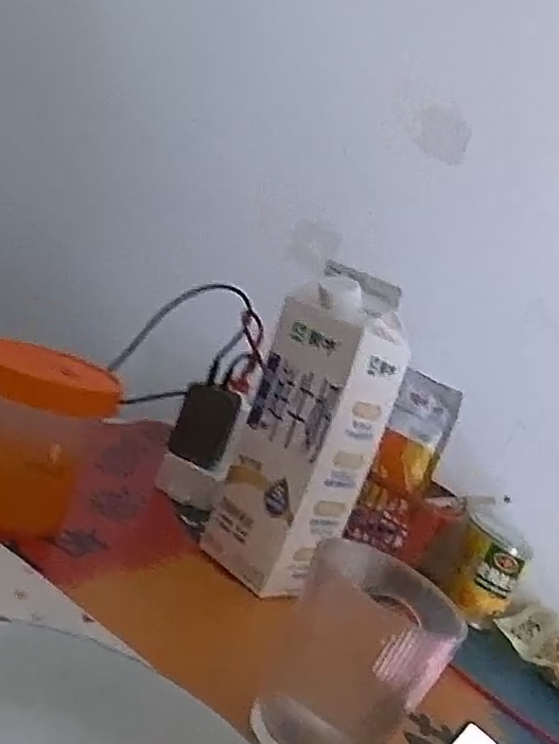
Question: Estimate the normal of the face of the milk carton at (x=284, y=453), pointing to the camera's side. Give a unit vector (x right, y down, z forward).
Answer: (-0.57, -0.11, -0.81)

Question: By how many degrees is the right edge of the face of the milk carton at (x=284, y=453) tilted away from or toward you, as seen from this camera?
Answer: 35 degrees toward

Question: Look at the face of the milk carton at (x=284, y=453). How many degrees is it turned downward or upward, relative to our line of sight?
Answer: 3 degrees up

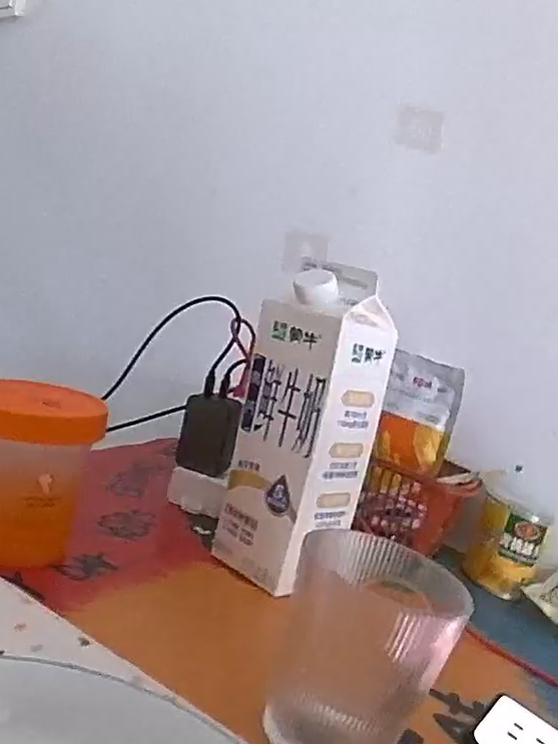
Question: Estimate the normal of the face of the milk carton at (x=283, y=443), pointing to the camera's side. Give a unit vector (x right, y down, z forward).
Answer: (-0.62, -0.05, -0.78)

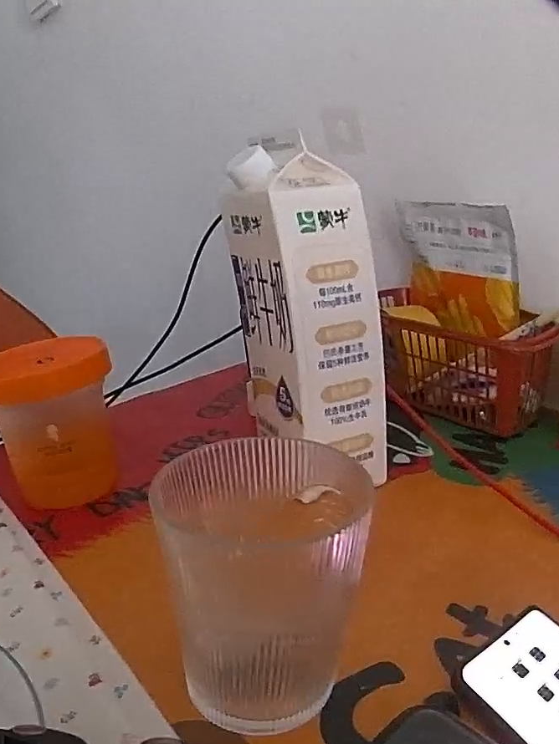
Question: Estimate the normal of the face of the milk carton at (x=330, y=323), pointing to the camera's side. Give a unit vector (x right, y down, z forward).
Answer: (0.47, 0.22, -0.85)

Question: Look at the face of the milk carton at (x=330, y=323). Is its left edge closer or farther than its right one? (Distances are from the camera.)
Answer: closer

